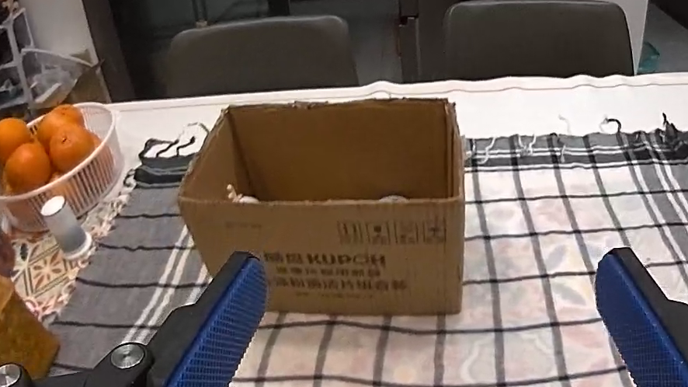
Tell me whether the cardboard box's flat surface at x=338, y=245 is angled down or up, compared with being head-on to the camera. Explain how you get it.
Normal (right, down, forward): x=-0.14, y=0.67, z=-0.73
Result: Down

